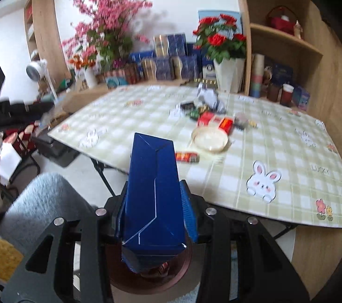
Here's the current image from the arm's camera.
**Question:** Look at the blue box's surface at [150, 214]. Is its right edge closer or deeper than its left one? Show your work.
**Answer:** Normal (right, down, forward): [0.27, -0.79, -0.55]
Result: Deeper.

